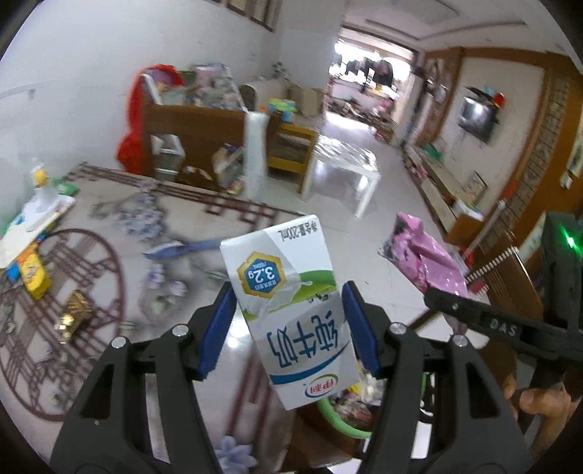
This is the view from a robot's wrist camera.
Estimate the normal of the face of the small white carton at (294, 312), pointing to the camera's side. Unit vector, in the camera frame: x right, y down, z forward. x=0.20, y=-0.03, z=-0.98
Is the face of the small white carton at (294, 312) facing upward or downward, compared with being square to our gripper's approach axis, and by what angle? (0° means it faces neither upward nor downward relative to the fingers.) Upward by 19 degrees.
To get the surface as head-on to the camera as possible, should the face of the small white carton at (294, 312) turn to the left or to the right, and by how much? Turn it to the left by 13 degrees.
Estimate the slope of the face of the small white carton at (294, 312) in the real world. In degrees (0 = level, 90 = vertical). 44 degrees.
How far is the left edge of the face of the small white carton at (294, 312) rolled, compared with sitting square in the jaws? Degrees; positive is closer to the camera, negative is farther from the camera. 10
